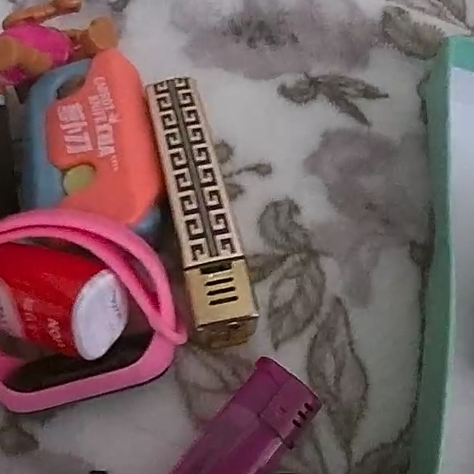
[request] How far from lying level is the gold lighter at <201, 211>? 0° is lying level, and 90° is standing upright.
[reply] 0°
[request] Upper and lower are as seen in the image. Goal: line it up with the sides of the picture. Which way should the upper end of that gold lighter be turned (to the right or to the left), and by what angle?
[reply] turn it 14° to the right
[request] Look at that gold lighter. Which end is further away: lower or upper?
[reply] the upper end
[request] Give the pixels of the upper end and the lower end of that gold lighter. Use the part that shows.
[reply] <167, 78> and <232, 345>
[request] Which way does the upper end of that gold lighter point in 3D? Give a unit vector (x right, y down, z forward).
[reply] [-0.22, -0.88, 0.42]
